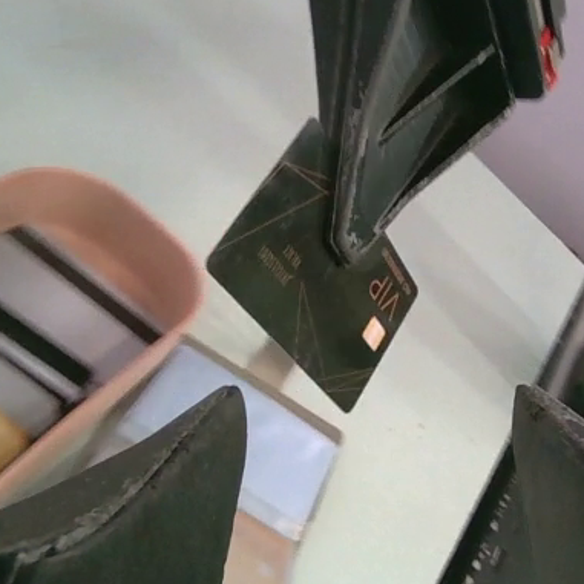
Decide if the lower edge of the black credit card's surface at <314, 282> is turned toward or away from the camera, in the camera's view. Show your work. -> Normal (right, down, forward): [0.69, 0.13, -0.71]
Result: away
